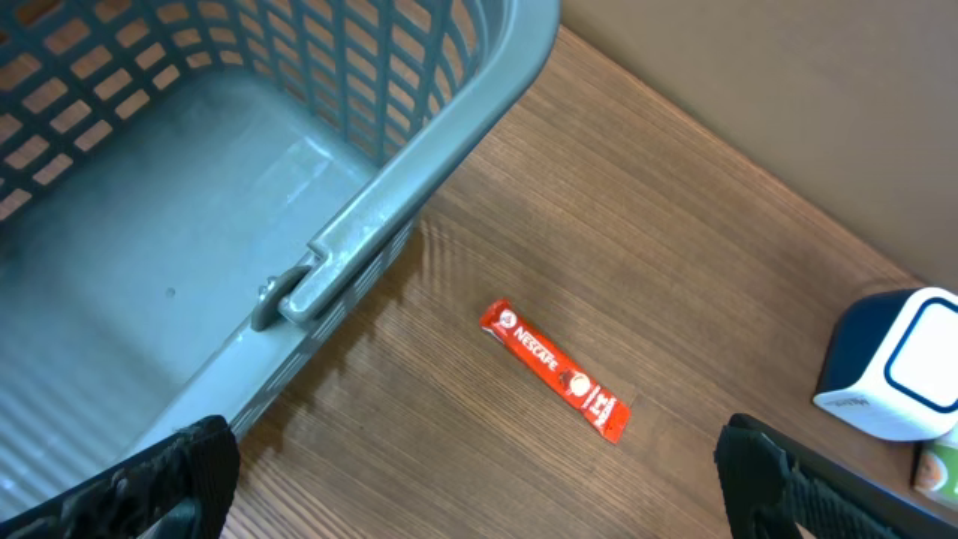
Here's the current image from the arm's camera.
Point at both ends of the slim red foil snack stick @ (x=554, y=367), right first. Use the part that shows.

(x=627, y=429) and (x=488, y=310)

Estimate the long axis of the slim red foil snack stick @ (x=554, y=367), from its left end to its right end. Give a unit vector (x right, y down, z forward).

[0.76, 0.65, -0.05]

